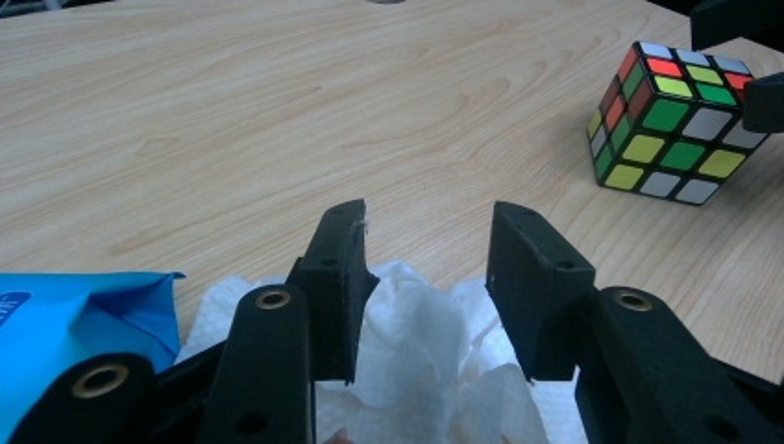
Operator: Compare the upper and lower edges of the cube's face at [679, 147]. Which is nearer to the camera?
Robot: The upper edge
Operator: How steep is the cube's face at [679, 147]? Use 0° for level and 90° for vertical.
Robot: 89°
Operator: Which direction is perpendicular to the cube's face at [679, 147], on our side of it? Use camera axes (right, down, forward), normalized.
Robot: x=-0.21, y=0.71, z=-0.67
